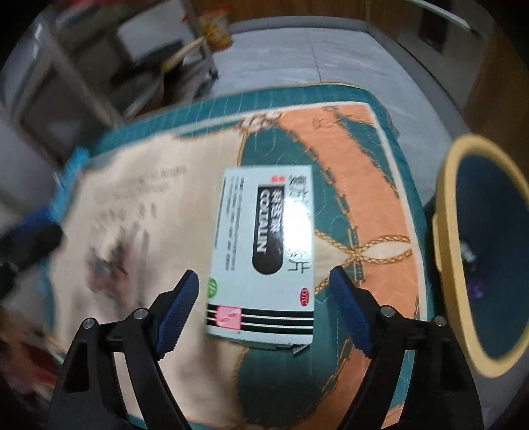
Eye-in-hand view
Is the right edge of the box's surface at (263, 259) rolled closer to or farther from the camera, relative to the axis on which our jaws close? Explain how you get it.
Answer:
Normal (right, down, forward): [-0.19, -0.40, -0.90]
Line between the fingertips: [1.00, 0.00, 0.00]
Result: Closer to the camera.
